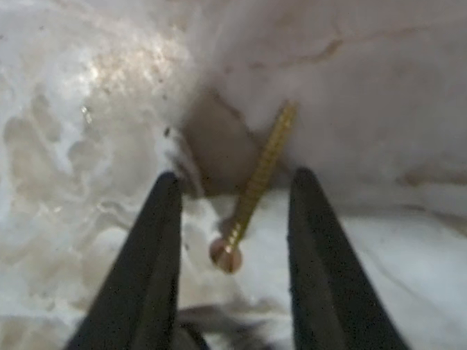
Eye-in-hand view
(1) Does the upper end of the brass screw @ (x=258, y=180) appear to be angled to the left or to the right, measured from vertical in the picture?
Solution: to the right
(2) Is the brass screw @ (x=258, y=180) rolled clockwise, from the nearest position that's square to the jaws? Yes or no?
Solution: yes
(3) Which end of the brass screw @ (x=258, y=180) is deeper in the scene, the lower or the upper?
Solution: the lower end
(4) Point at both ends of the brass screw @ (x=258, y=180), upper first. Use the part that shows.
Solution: (x=293, y=103) and (x=218, y=267)
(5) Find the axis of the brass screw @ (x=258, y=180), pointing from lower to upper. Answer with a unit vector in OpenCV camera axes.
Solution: x=0.33, y=-0.64, z=-0.69
